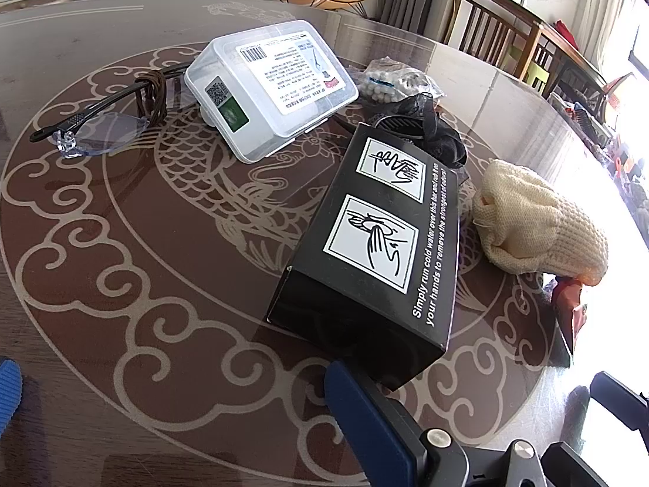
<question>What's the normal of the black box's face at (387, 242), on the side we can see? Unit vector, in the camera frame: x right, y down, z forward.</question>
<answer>(0.32, -0.61, -0.73)</answer>
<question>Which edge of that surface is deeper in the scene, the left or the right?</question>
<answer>The right edge.</answer>
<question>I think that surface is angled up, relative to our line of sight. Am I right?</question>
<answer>Yes.</answer>
